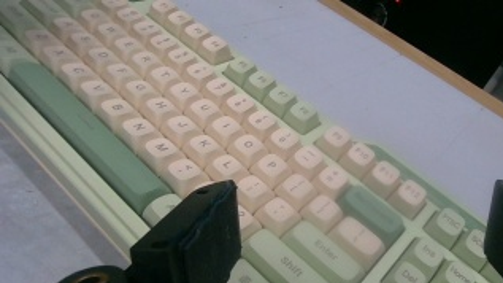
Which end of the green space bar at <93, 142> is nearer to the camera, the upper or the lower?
lower
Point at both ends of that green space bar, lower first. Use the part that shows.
<153, 204> and <16, 64>
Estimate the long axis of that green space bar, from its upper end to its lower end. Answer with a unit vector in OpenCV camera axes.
(0.66, 0.56, -0.51)
